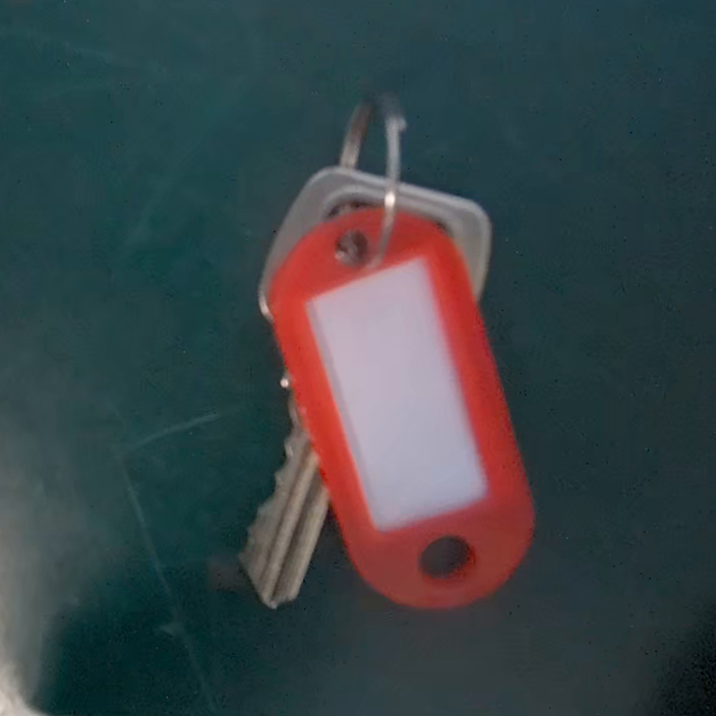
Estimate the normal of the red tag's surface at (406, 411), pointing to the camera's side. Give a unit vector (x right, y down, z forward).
(0.28, 0.08, -0.96)
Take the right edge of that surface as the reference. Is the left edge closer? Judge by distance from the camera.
Yes
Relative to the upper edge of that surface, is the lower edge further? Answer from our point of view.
Yes
